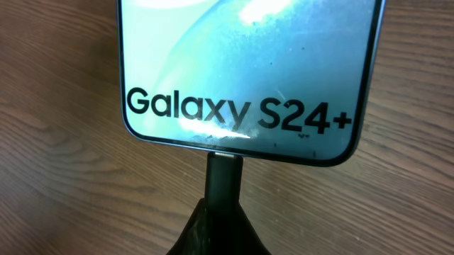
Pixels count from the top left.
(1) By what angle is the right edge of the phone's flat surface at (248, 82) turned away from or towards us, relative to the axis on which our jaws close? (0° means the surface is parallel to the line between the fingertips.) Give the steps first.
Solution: Normal (right, down, forward): (-0.23, 0.19, -0.95)
Line between the fingertips: (1.00, 0.01, 0.00)
Result: 13 degrees towards us
